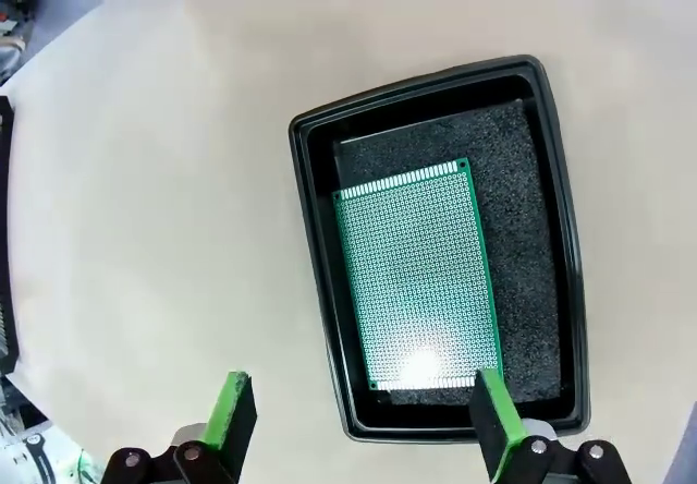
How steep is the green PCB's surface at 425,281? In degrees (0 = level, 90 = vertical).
1°.

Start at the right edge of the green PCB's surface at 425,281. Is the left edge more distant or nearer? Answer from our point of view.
More distant.

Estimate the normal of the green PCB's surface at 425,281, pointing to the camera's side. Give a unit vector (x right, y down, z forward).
[-0.41, 0.04, -0.91]

